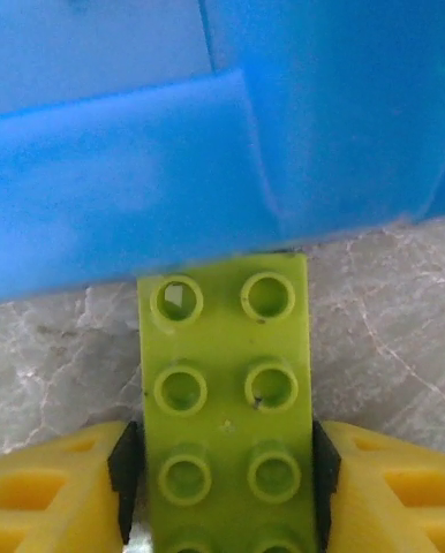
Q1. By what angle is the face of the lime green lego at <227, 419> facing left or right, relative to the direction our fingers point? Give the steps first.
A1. Normal (right, down, forward): [-0.01, 0.05, -1.00]
Fingers: [0.00, -0.44, 0.90]
Result: left by 1 degree

